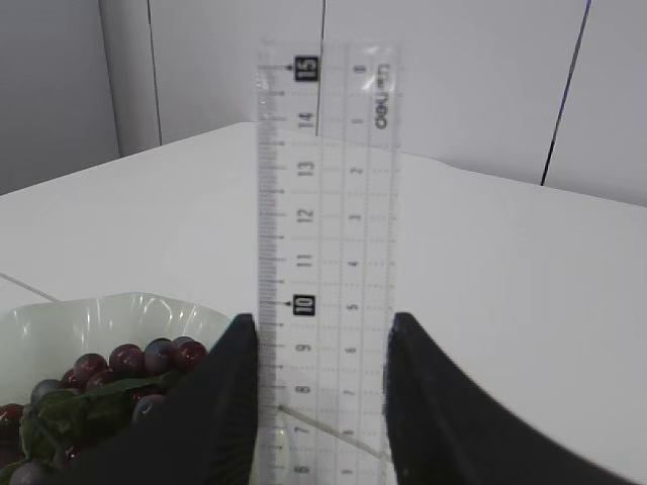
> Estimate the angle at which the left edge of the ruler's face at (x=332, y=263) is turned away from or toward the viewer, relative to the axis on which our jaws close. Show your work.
Normal (right, down, forward): x=-0.04, y=0.20, z=-0.98
Line between the fingertips: x=1.00, y=-0.01, z=0.02
Result: Away from the viewer by 4 deg.
